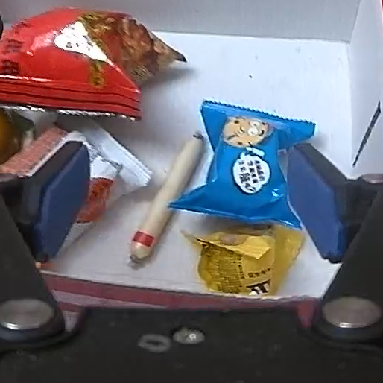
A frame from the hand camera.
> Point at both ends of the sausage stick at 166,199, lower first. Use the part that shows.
132,263 and 199,135
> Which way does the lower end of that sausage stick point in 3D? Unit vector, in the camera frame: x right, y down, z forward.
x=-0.41, y=0.84, z=-0.36
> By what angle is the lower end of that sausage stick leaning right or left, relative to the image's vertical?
left by 28 degrees
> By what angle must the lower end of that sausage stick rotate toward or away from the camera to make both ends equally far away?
turn it away from the camera by 20 degrees
